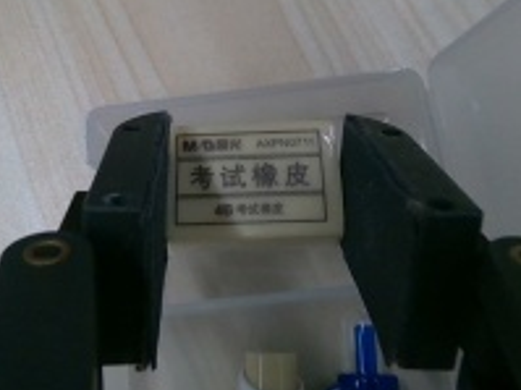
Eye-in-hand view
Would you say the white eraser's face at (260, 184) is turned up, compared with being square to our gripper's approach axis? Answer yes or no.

Yes

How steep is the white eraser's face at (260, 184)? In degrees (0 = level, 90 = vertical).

9°

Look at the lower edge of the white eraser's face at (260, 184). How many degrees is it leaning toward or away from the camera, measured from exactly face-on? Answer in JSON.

{"direction": "toward", "degrees": 5}

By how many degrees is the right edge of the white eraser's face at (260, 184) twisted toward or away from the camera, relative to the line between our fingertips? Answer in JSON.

{"direction": "toward", "degrees": 4}

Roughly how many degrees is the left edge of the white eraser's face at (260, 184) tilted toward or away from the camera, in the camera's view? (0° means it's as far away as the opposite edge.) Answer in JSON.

{"direction": "toward", "degrees": 2}

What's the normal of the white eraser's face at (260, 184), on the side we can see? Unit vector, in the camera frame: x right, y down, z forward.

[0.04, -0.06, -1.00]

